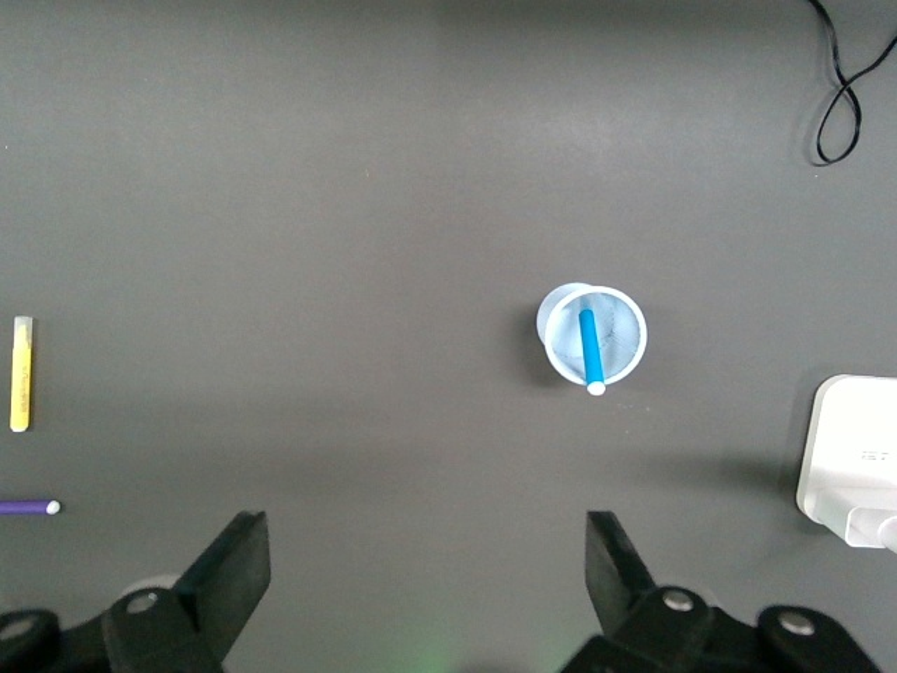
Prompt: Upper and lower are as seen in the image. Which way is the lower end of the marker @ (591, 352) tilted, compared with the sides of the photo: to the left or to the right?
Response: right

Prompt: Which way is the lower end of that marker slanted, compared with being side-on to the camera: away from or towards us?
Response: towards

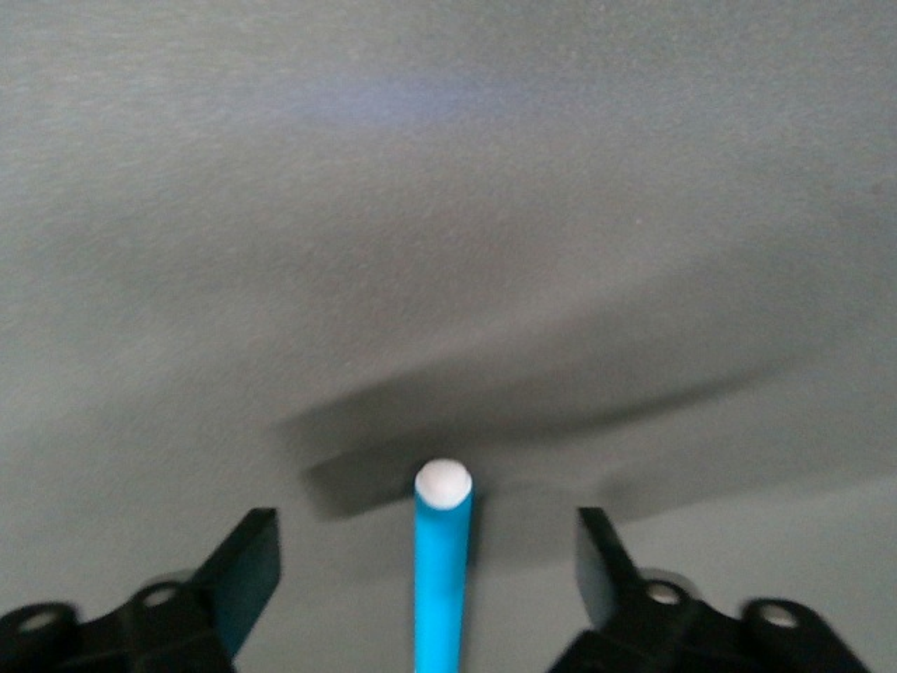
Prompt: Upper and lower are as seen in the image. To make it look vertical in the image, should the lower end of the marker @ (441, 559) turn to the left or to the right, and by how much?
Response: turn it 2 deg right

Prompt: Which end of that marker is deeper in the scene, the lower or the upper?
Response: lower

